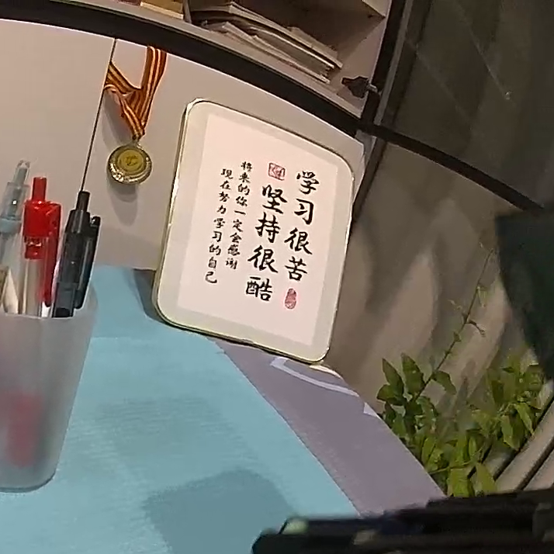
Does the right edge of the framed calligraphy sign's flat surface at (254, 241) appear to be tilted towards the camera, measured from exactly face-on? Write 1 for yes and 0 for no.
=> 0
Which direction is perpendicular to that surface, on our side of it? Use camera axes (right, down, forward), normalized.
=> (0.48, -0.07, -0.88)
